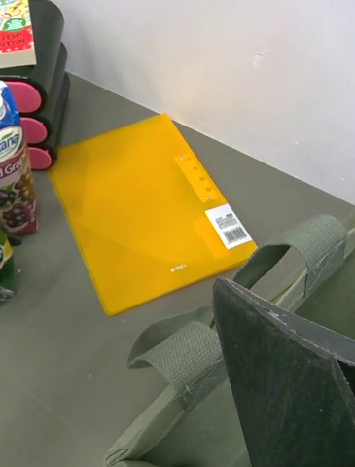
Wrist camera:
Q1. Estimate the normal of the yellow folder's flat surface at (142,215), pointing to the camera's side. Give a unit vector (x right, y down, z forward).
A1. (0.08, -0.50, -0.86)

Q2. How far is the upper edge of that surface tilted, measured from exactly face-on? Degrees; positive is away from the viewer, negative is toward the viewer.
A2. 33

